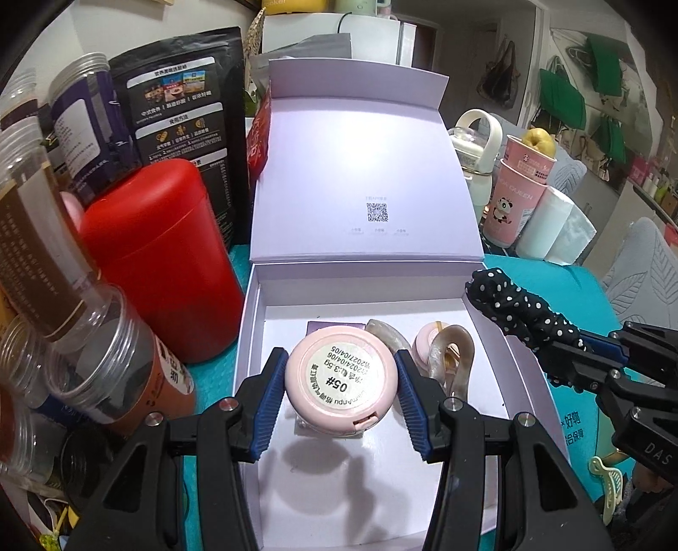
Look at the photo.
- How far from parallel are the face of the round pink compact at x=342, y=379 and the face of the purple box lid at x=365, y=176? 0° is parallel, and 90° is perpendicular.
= 25°.
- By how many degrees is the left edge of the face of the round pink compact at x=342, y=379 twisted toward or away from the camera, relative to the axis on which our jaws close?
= 1° toward.
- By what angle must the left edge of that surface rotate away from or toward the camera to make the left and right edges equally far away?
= Turn it 3° away from the camera.
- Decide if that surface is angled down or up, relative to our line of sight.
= Up.
